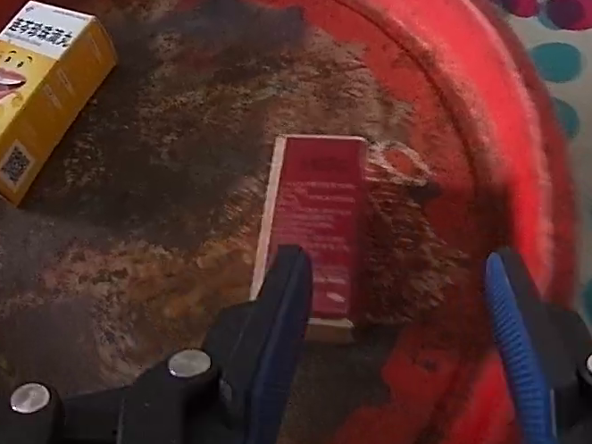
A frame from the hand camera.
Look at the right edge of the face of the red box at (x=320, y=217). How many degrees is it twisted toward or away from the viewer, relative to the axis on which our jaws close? 0 degrees
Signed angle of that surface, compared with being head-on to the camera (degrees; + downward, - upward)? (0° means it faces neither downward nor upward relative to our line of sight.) -27
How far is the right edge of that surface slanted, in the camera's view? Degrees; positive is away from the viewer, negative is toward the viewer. -7
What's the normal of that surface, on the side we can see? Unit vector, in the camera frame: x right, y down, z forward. [-0.15, -0.44, -0.88]
